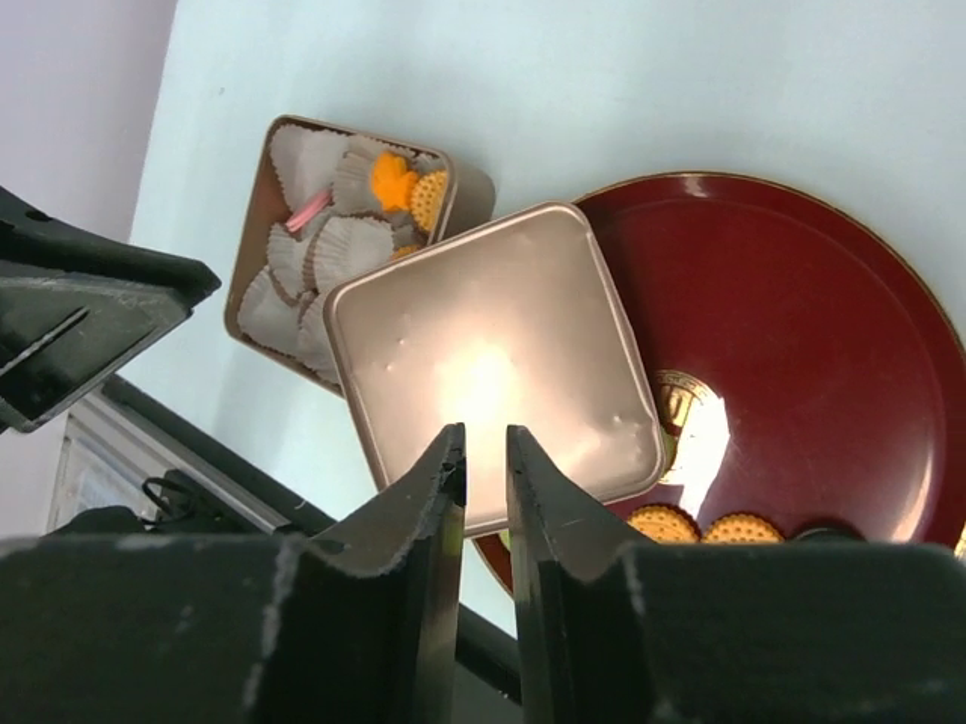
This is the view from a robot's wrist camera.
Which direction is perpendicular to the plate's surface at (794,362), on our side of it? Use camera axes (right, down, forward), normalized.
[-0.51, 0.01, -0.86]
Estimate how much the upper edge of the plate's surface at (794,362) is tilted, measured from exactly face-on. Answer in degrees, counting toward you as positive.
1
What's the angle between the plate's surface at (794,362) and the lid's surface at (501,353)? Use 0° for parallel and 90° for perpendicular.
13 deg
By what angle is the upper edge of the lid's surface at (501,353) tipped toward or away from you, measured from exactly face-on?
3 deg toward
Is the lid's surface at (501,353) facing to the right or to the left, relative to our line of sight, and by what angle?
16 deg left
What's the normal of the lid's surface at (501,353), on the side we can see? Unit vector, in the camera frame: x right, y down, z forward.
[-0.30, 0.07, -0.95]
